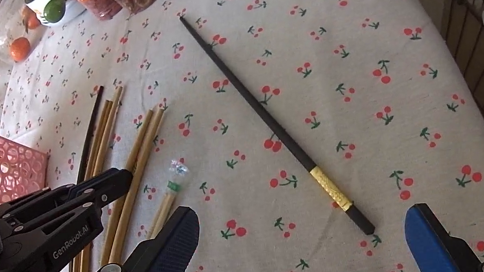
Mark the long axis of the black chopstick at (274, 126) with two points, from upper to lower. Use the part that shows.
(180, 17) and (372, 233)
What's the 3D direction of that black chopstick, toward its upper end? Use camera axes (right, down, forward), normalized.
[-0.54, -0.68, 0.50]
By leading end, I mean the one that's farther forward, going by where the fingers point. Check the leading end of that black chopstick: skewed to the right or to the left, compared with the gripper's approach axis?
left
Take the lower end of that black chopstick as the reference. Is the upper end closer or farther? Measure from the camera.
farther
